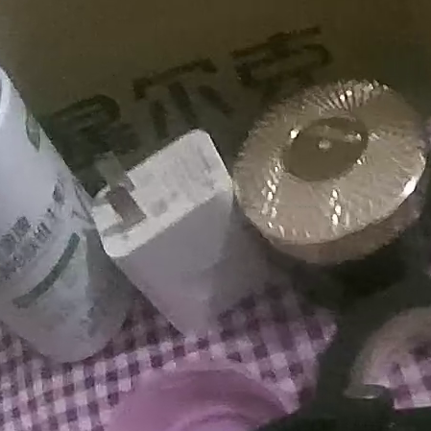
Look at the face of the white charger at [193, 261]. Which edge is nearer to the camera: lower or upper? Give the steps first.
Normal (right, down, forward): (0.32, 0.63, -0.71)
Result: The upper edge.
